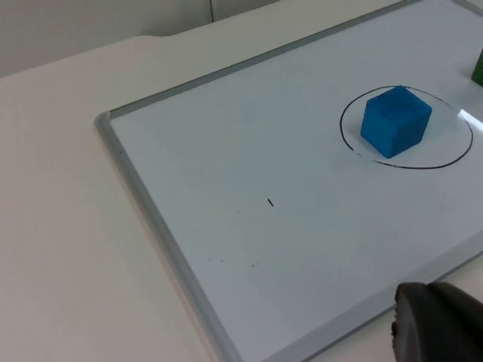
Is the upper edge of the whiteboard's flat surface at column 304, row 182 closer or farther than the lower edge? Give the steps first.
Normal (right, down, forward): [-0.06, -0.67, -0.74]
Result: farther
